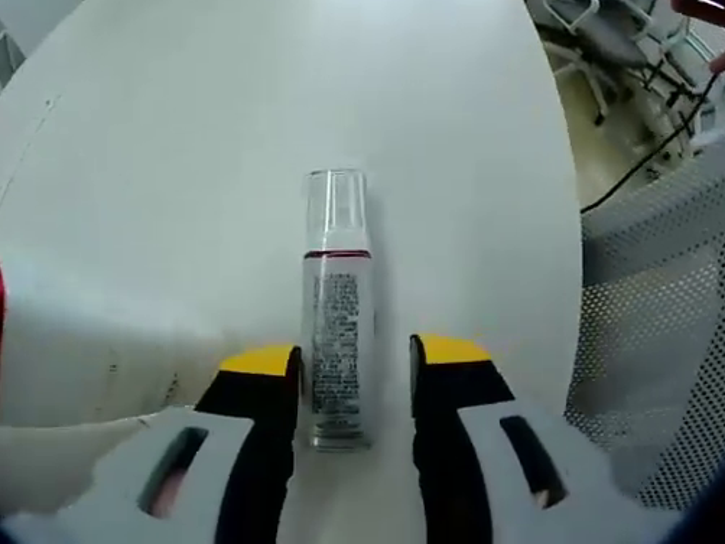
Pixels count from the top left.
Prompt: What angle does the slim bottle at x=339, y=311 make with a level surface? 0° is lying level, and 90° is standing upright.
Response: 0°

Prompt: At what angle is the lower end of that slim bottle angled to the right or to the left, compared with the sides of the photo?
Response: 2° to the right

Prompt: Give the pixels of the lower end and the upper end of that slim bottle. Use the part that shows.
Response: x=344, y=449 and x=336, y=169

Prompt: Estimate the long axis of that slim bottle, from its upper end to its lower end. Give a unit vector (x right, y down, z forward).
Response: [0.05, 0.97, -0.22]

